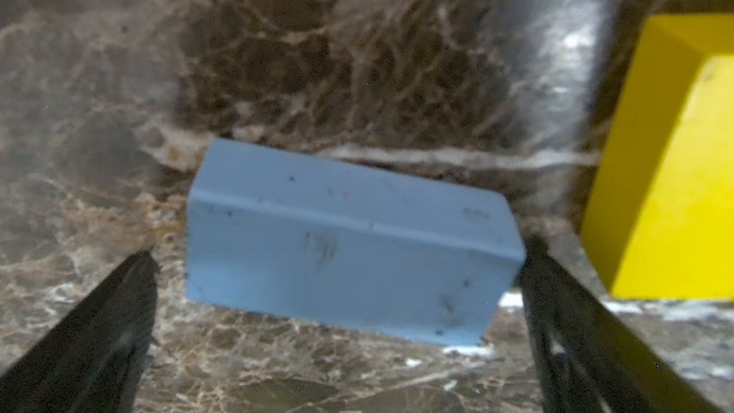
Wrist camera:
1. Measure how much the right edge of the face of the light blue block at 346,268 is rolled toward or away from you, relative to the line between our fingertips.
Toward by 3°
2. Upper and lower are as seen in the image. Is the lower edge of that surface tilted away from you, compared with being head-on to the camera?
Yes
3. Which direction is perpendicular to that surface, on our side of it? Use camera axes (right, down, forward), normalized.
(0.00, 0.72, -0.69)
